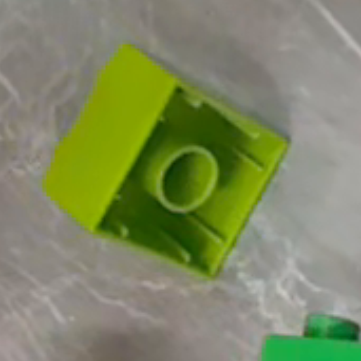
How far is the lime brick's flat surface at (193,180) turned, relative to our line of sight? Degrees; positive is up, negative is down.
-32

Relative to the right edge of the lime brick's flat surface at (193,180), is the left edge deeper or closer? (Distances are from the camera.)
Closer

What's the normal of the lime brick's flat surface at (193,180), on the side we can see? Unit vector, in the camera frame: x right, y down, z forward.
(0.43, 0.47, -0.77)

